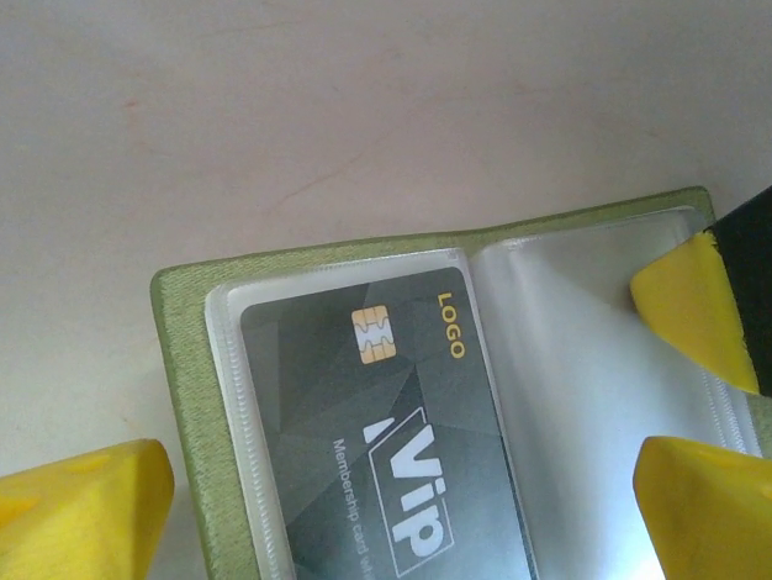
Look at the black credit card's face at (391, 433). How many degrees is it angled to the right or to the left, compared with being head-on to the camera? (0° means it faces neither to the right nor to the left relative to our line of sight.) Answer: 25 degrees right
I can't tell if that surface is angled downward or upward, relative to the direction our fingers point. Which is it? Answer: up
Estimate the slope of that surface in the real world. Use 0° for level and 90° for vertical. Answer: 16 degrees
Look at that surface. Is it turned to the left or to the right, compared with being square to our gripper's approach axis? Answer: right
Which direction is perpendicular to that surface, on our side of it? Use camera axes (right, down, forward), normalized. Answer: [0.42, -0.14, -0.90]
